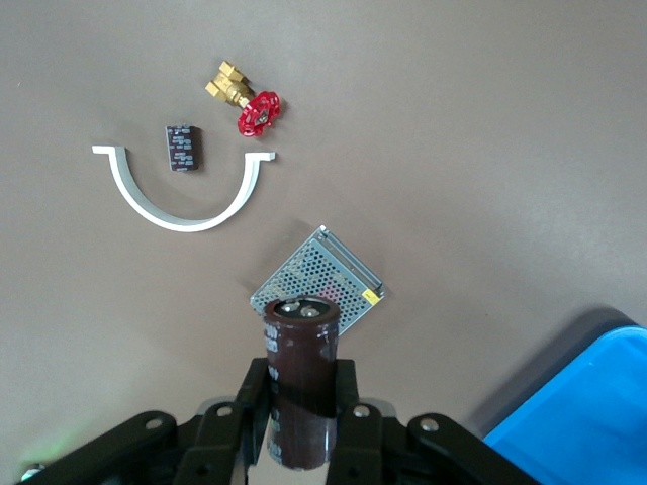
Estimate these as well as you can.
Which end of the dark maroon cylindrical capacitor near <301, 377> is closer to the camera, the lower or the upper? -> Upper.
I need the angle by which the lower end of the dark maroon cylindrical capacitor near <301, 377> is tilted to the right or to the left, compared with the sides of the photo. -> Right by 2°.
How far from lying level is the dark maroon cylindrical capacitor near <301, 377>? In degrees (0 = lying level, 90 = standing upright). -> 6°.
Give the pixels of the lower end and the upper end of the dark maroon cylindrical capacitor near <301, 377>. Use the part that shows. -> <303, 469> and <298, 296>
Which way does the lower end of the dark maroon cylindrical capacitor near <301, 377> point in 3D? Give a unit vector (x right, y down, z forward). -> x=0.01, y=0.98, z=0.18
